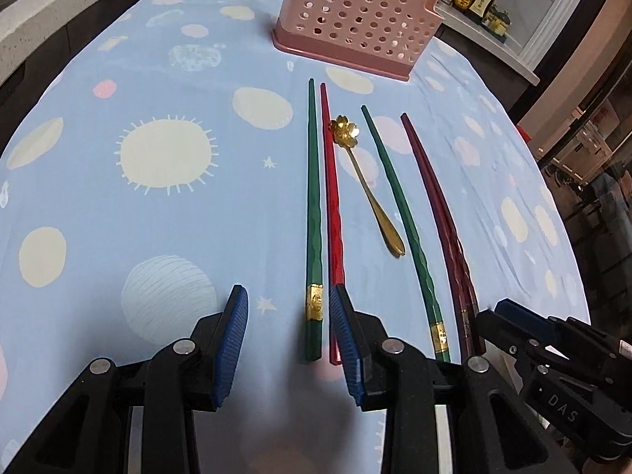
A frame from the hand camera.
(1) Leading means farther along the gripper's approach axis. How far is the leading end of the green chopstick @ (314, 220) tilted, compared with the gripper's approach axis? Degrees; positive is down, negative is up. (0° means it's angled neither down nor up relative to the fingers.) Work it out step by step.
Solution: Ends: upper (310, 78); lower (313, 361)
Axis, lower to upper (right, down, forward): [-0.01, -0.88, 0.48]
Fingers: [-0.10, -0.33, 0.94]
Result: -42
